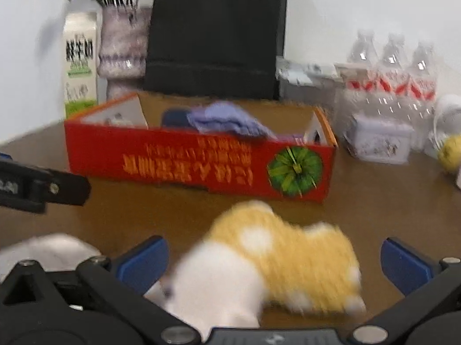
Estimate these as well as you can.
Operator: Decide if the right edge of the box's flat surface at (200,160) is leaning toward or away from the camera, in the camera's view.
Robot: toward
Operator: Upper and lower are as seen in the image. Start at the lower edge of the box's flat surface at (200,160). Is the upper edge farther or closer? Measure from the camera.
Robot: closer
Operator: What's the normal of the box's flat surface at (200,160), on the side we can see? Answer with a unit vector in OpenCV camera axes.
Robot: [-0.16, 0.41, -0.90]
